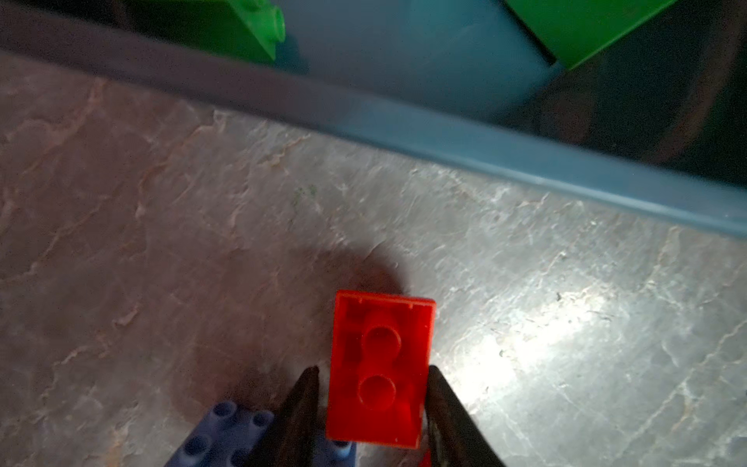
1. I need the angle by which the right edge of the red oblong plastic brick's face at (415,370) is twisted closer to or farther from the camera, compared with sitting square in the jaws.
closer to the camera by 3 degrees
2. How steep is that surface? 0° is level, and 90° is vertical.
10 degrees
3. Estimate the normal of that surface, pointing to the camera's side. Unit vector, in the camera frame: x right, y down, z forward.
x=-0.02, y=-0.05, z=-1.00
